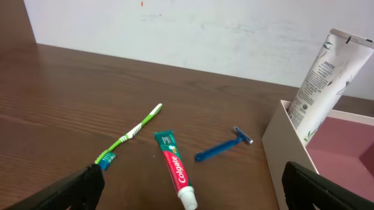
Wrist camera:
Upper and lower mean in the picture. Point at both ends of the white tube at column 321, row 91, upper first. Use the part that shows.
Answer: column 357, row 33 and column 292, row 139
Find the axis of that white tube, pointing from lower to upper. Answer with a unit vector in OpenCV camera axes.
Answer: [0.23, -0.86, -0.46]
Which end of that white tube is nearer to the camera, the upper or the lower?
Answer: the upper end
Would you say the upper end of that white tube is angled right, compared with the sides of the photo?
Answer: yes
